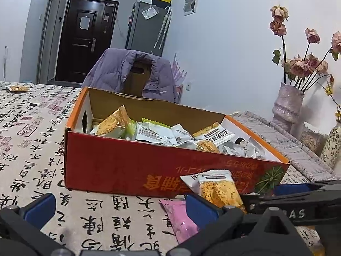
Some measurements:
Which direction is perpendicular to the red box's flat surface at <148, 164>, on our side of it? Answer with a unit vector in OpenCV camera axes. (0.27, 0.43, -0.86)
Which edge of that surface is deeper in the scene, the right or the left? right
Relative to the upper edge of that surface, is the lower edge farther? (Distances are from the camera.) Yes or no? yes
